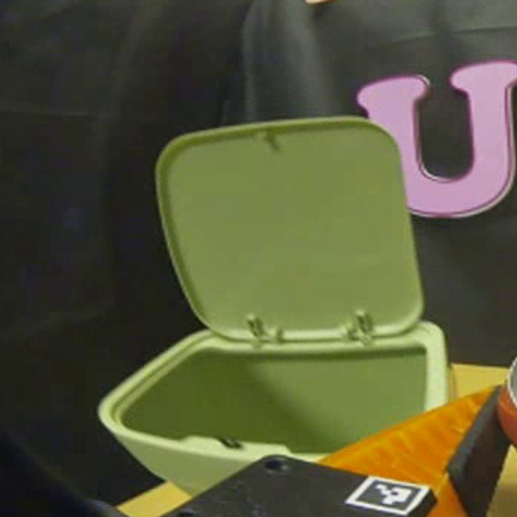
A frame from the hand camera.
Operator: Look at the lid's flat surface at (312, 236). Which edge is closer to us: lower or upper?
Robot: upper
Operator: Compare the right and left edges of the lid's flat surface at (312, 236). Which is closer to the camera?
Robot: right
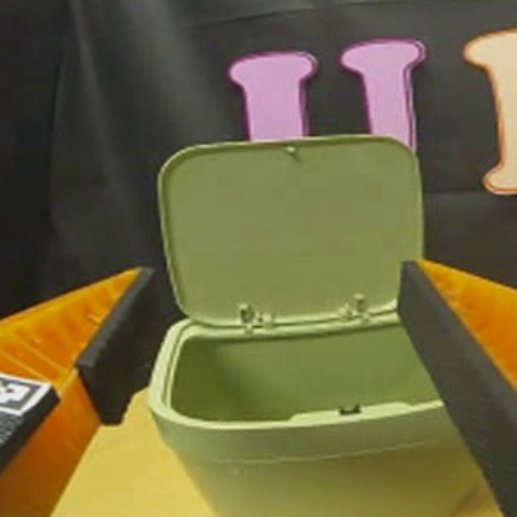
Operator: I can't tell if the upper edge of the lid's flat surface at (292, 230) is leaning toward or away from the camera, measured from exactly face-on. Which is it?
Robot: toward
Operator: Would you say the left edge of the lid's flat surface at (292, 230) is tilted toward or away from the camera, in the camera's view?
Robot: toward
